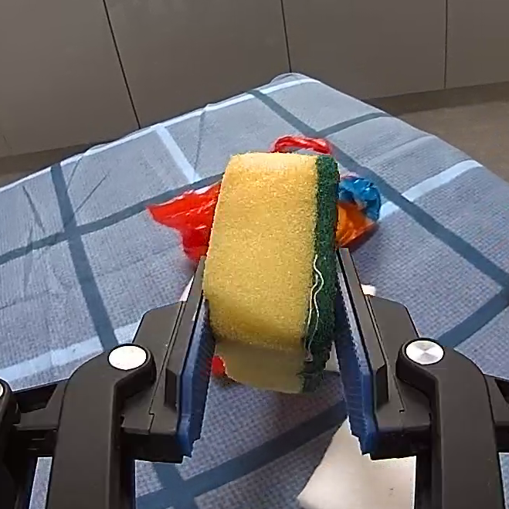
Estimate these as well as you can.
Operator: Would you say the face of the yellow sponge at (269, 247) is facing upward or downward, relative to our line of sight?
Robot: up
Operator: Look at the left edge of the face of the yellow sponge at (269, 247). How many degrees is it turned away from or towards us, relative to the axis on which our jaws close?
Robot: away by 6 deg
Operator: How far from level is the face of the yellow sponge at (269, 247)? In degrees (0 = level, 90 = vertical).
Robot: 19 deg
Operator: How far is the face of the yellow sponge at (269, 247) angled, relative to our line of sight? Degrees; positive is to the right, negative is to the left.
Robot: -6
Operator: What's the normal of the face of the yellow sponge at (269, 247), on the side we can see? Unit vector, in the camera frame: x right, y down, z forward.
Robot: (-0.12, -0.40, -0.91)
